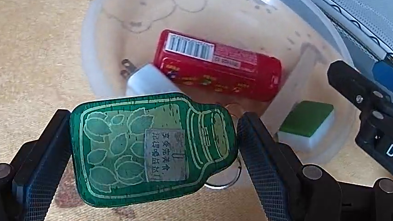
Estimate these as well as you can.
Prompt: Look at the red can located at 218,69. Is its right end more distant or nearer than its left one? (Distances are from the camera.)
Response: more distant

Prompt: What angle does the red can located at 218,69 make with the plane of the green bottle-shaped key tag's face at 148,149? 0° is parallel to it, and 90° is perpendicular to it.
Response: 2 degrees

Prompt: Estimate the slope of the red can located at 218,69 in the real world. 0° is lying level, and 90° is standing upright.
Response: 2 degrees

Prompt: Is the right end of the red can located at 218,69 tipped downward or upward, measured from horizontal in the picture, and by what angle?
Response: downward by 14 degrees

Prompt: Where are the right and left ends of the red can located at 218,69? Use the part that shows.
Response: 281,84 and 154,53

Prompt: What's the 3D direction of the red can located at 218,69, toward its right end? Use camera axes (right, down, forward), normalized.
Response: x=0.96, y=0.22, z=0.19

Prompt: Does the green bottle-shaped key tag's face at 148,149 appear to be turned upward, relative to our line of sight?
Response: yes

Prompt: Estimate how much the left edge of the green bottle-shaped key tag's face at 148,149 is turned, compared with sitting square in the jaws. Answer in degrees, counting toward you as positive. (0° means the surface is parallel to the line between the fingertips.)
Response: 5

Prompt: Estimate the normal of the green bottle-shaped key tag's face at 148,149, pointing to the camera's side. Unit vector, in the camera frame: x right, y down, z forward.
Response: x=0.23, y=-0.34, z=-0.91

